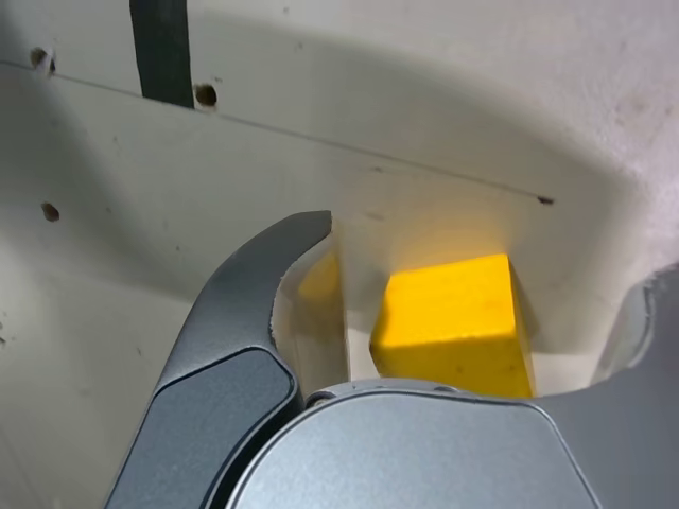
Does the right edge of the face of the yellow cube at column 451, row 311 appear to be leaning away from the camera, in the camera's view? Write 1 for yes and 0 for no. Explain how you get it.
Normal (right, down, forward): [-0.36, -0.81, -0.46]
Result: 0
